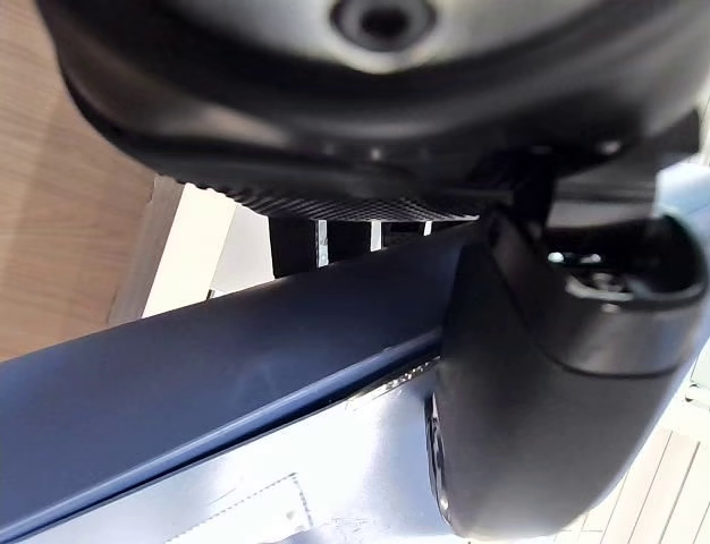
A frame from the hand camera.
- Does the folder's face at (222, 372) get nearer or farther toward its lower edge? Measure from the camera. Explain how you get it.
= Normal (right, down, forward): (-0.05, -0.59, -0.80)
Result: nearer
